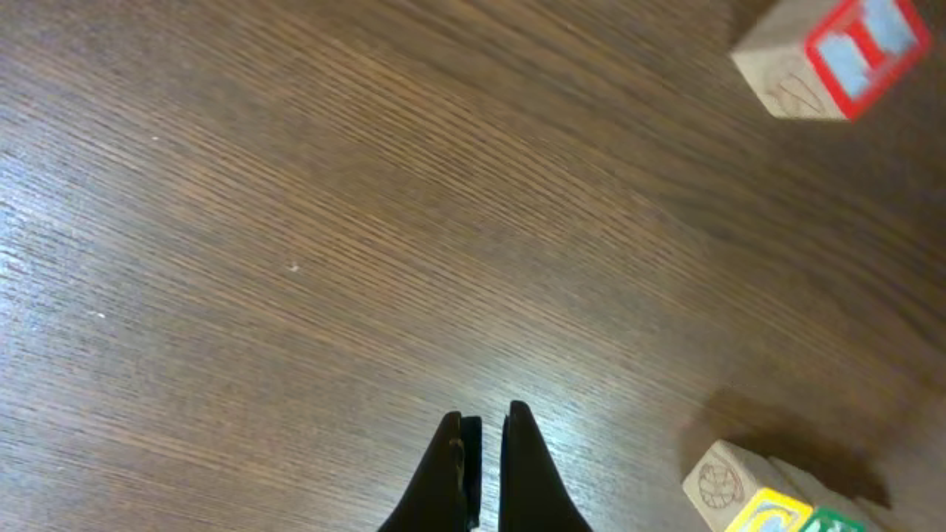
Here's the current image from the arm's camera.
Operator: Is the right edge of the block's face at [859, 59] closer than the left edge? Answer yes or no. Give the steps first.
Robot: Normal (right, down, forward): (0.11, 0.32, -0.94)
Result: No.
